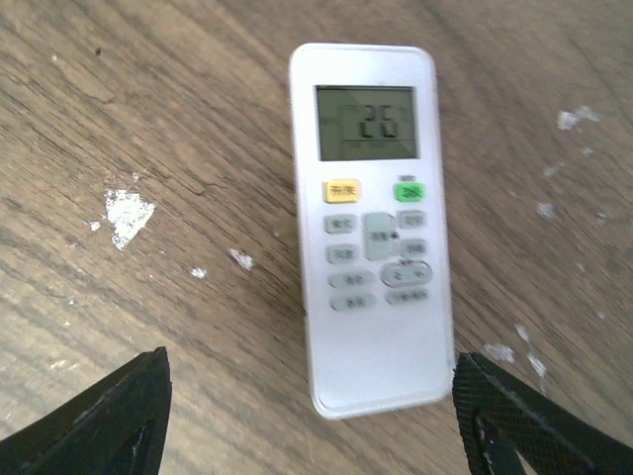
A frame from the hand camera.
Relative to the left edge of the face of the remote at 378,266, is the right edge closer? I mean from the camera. No.
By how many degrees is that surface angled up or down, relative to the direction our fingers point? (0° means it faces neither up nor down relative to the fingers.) Up by 26°.
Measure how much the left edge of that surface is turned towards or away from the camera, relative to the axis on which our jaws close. Towards by 13°.
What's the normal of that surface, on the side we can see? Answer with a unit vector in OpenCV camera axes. x=0.21, y=-0.02, z=-0.98
